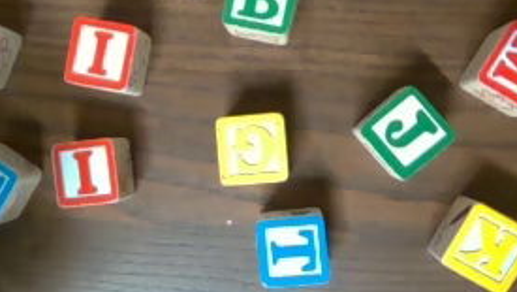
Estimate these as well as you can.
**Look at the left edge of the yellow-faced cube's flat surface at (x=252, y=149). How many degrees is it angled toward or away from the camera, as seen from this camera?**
5° away from the camera.

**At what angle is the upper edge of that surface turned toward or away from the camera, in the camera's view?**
2° toward the camera.

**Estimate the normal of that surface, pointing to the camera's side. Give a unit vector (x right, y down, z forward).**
(-0.07, 0.02, -1.00)

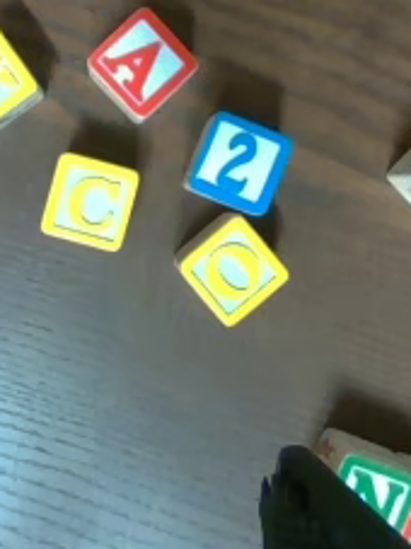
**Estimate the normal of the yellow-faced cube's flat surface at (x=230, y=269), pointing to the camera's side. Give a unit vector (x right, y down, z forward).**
(0.13, 0.13, -0.98)

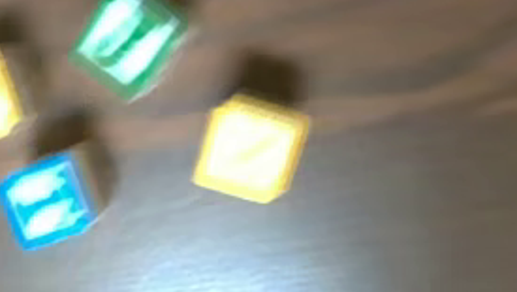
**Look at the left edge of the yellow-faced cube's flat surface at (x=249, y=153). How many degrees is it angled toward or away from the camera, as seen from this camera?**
3° away from the camera.

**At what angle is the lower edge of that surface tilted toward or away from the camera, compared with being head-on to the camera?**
13° away from the camera.

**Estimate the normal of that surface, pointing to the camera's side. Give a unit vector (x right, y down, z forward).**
(-0.04, 0.21, -0.98)

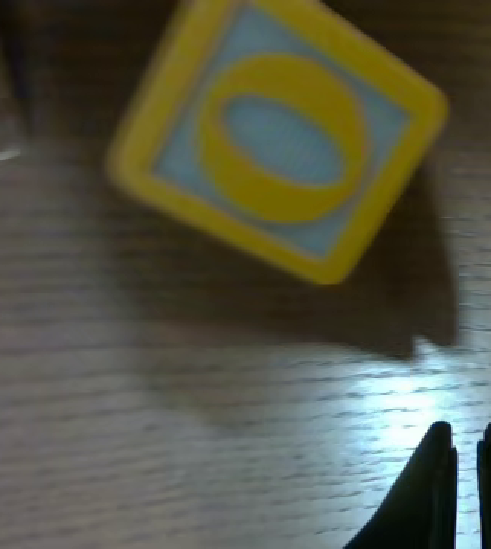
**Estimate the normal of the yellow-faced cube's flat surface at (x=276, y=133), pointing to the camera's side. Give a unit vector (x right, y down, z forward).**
(-0.11, 0.34, -0.94)

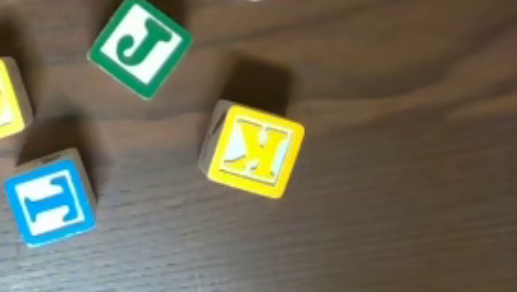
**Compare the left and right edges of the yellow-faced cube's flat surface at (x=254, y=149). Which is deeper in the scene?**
The right edge.

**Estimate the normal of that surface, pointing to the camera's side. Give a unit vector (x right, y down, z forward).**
(0.22, 0.15, -0.96)

